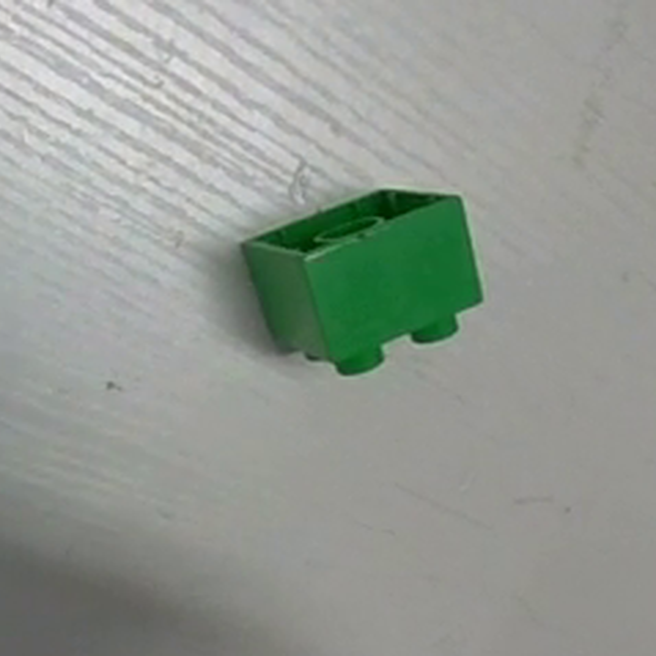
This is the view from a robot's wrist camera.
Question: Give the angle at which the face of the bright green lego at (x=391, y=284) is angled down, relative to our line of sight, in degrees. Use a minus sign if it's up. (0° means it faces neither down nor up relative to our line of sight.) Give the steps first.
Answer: Normal (right, down, forward): [0.37, 0.10, -0.92]
Result: 5

